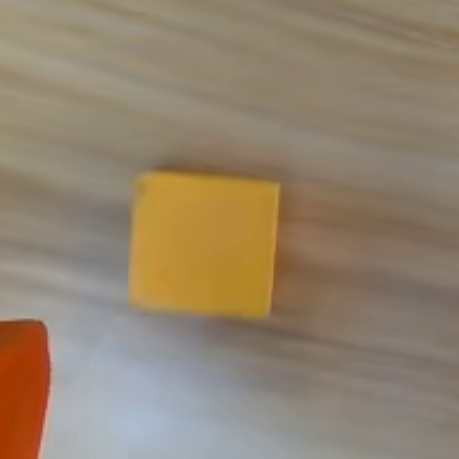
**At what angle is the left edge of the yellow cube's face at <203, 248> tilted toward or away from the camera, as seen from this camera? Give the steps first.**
Normal (right, down, forward): (-0.03, 0.07, -1.00)
Result: away by 3 degrees

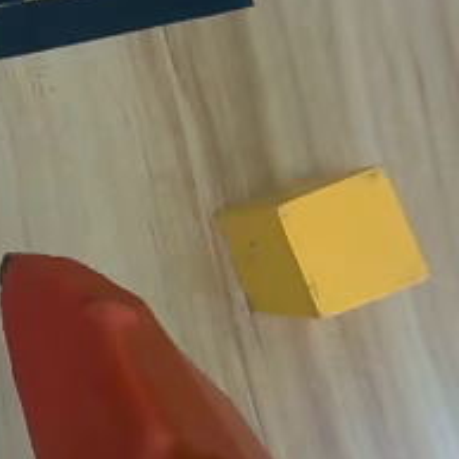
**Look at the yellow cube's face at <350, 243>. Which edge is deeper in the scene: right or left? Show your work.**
Normal (right, down, forward): (0.45, -0.03, -0.89)
Result: right

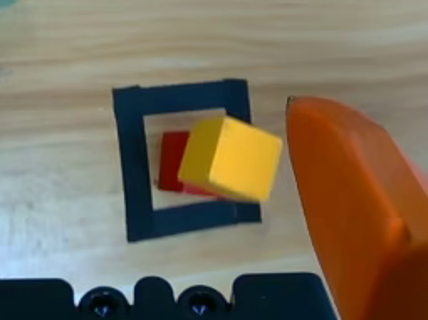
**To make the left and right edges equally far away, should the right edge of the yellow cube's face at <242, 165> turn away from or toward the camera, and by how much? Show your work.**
Normal (right, down, forward): (0.48, 0.00, -0.88)
Result: turn it toward the camera by 31 degrees

